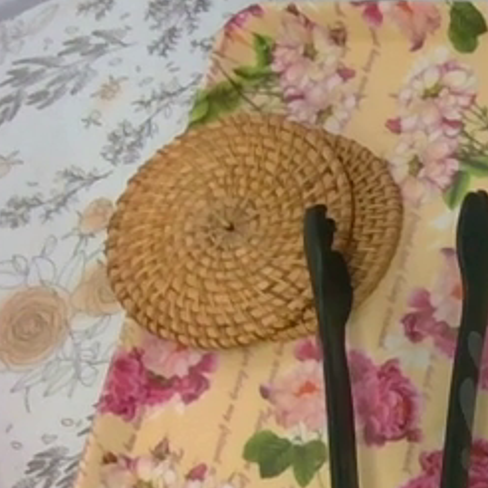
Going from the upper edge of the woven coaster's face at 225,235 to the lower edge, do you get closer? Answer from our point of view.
yes
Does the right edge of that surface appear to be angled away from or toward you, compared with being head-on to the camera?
toward
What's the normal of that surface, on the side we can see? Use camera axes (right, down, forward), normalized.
[-0.47, -0.43, -0.77]
